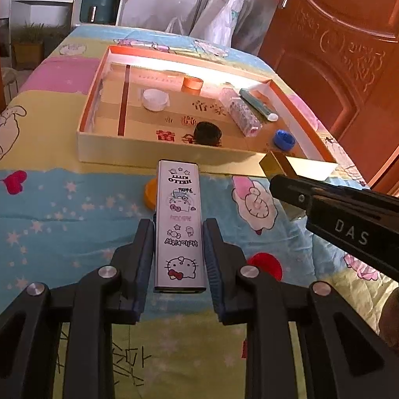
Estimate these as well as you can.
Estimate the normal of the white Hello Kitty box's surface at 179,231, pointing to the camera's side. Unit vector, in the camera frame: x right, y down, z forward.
x=0.22, y=-0.53, z=-0.82

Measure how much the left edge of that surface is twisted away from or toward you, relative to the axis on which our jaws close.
Toward by 8°

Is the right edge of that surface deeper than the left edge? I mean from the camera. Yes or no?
Yes

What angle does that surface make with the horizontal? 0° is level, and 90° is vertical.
7°

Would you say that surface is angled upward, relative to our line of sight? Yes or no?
Yes

